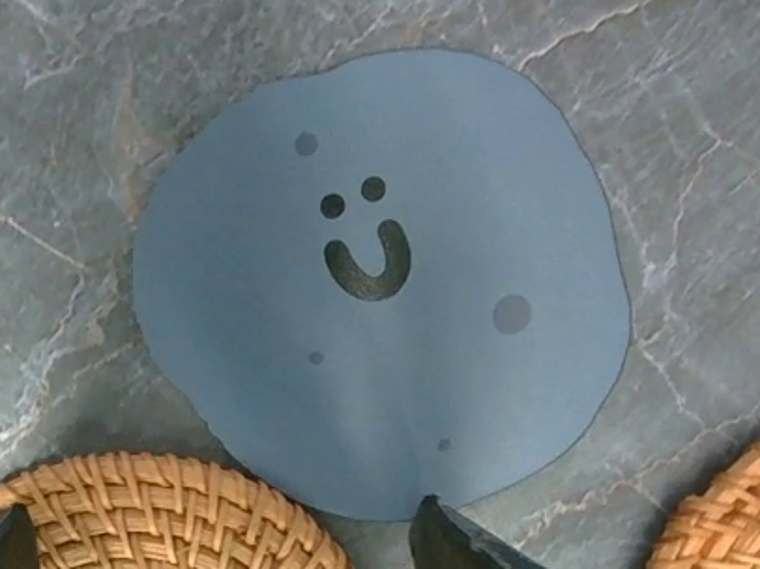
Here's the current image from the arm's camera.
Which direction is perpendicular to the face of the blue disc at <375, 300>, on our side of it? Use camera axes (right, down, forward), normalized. (0.17, 0.06, -0.98)
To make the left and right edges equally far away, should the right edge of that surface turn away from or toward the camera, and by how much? turn it 10° toward the camera
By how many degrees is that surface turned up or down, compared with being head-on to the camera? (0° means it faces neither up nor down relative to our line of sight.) 5° down
